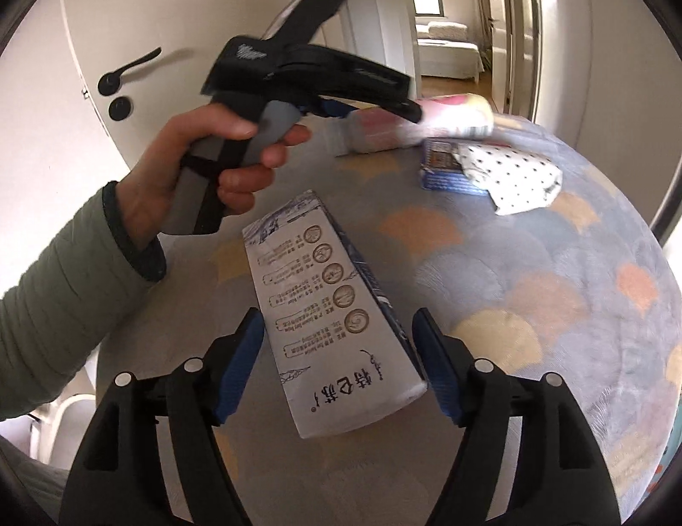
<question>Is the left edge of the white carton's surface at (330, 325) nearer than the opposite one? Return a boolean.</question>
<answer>false</answer>
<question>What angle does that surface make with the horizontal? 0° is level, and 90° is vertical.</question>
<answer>12°</answer>
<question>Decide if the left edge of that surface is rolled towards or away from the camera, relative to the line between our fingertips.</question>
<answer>away from the camera</answer>
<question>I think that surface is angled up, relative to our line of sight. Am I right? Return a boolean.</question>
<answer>true</answer>
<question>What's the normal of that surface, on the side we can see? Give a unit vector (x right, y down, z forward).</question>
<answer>[-0.39, -0.49, -0.78]</answer>
